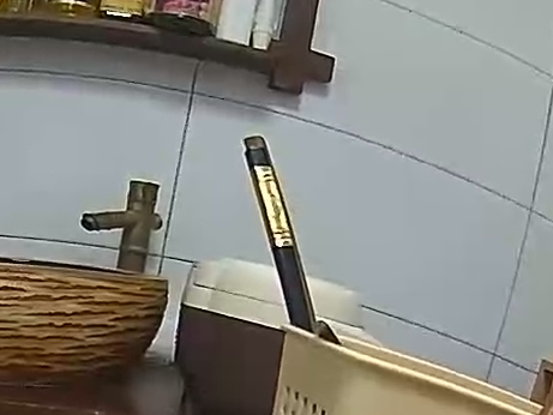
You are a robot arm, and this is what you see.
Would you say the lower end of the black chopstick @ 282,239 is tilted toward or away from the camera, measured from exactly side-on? Toward
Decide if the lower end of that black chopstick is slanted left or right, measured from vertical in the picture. Right
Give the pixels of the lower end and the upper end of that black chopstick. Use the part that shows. 309,345 and 249,136
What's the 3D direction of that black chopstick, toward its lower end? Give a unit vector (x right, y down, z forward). (0.22, 0.94, -0.25)
